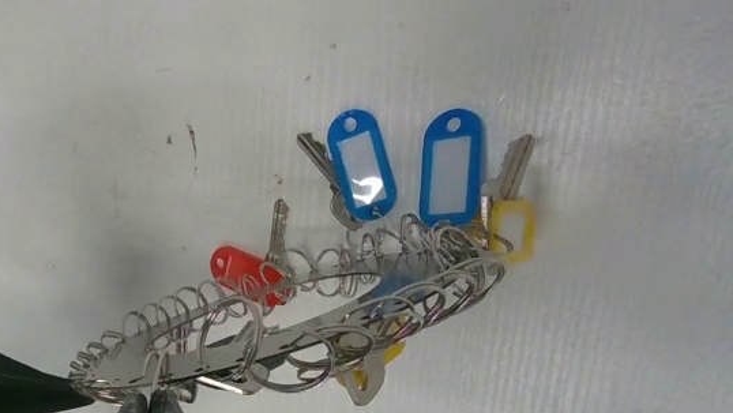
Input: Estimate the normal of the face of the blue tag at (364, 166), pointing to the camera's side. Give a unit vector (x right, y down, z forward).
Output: [-0.35, 0.07, -0.93]
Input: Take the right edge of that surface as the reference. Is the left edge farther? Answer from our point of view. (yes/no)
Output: Yes
